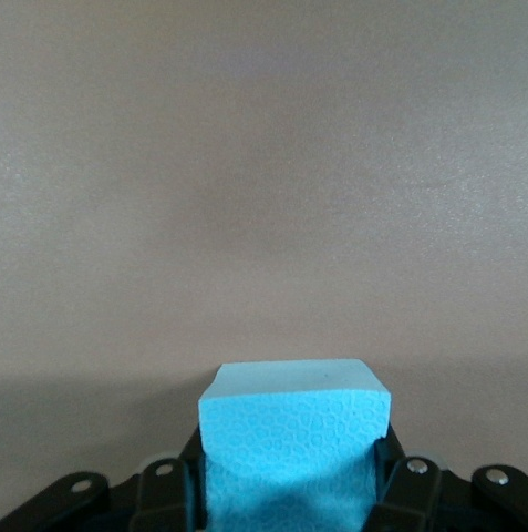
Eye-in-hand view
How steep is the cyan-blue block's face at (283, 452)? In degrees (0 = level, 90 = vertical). 2 deg.
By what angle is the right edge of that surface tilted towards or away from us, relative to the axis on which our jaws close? 4 deg away from us.
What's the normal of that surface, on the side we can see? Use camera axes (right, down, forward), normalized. [-0.07, -0.01, -1.00]
